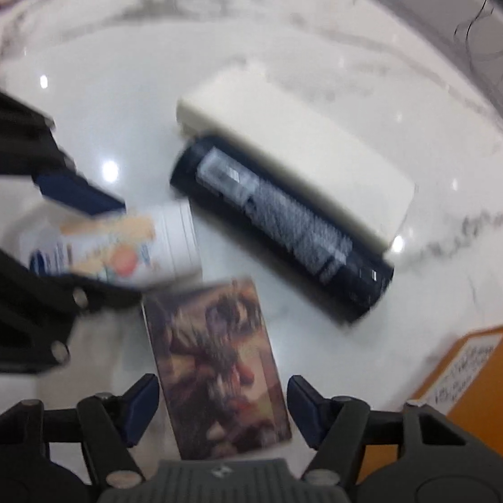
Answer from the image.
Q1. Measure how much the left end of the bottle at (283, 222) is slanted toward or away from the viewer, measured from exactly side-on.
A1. Away by 3°

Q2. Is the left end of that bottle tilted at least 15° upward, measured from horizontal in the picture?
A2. Yes

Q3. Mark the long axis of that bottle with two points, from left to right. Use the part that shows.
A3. (183, 151) and (378, 300)

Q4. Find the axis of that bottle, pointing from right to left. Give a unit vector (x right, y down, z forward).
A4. x=-0.79, y=-0.61, z=0.07

